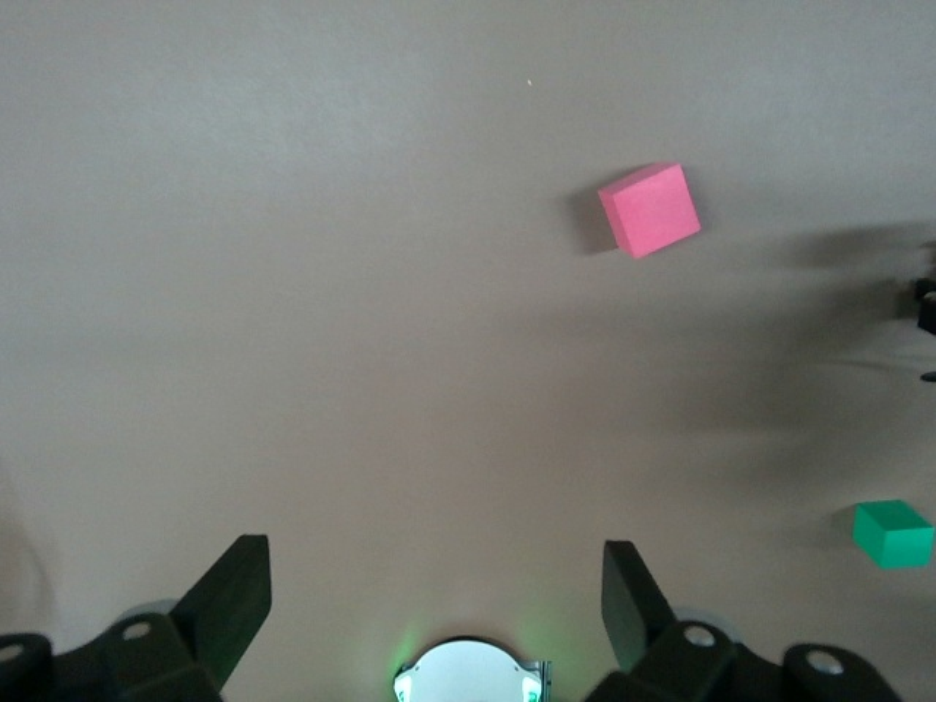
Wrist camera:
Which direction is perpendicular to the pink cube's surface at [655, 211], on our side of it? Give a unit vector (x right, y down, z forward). x=-0.04, y=0.33, z=-0.94
